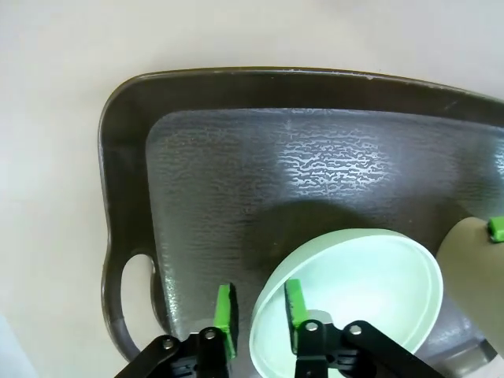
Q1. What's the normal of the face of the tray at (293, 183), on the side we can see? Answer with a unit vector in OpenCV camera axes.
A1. x=0.05, y=0.23, z=-0.97

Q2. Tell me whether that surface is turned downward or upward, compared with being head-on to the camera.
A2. downward

